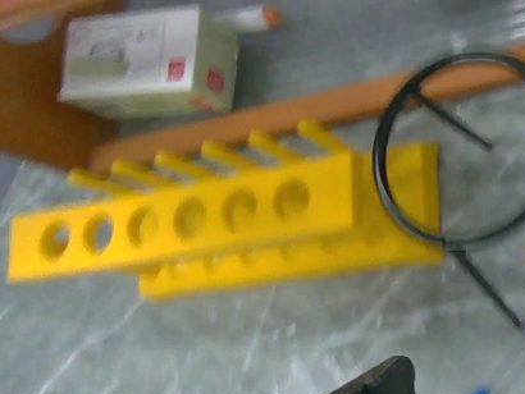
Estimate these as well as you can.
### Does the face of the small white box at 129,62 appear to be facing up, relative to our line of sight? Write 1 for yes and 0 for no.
1

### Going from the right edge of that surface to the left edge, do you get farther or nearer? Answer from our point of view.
Farther.

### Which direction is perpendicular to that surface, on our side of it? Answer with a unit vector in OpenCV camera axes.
[-0.65, -0.23, -0.72]

